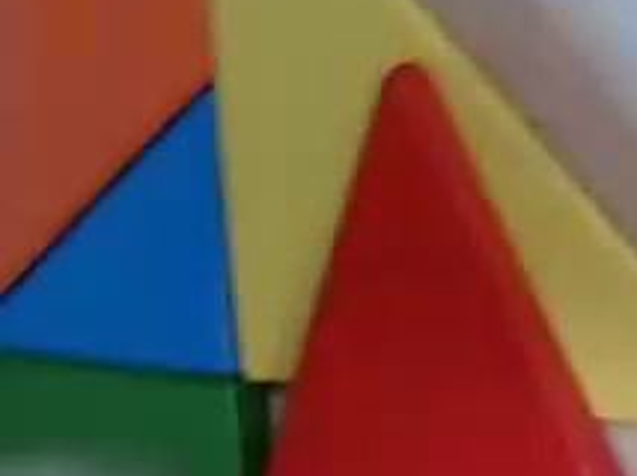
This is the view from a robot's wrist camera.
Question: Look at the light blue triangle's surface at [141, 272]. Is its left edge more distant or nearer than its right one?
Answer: More distant.

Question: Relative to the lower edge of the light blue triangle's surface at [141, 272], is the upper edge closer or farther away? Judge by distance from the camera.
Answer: Closer.

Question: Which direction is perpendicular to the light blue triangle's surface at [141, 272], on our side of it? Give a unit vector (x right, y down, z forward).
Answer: x=-0.45, y=0.30, z=-0.84

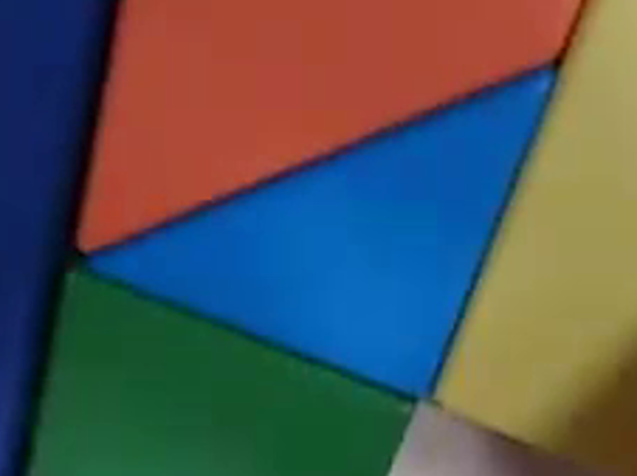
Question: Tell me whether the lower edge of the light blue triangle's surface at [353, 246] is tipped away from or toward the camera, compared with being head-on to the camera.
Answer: Away.

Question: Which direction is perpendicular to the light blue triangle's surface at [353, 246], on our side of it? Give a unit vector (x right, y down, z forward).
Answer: x=-0.22, y=0.42, z=-0.88

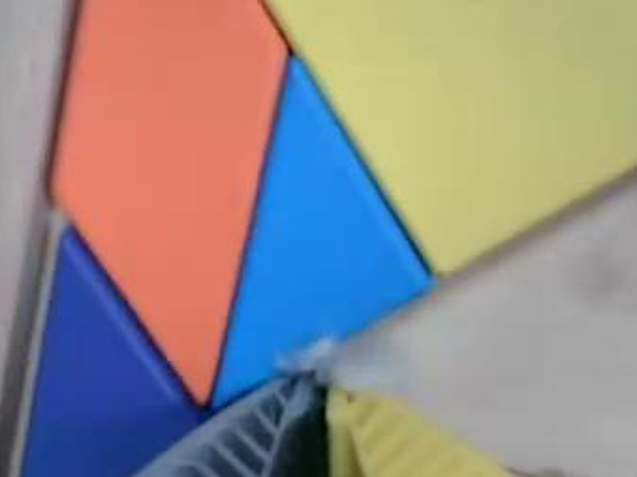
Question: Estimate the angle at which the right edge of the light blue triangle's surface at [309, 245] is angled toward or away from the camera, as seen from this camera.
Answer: Toward by 7°.

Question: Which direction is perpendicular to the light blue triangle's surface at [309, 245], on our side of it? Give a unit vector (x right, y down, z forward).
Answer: x=-0.11, y=0.24, z=-0.97

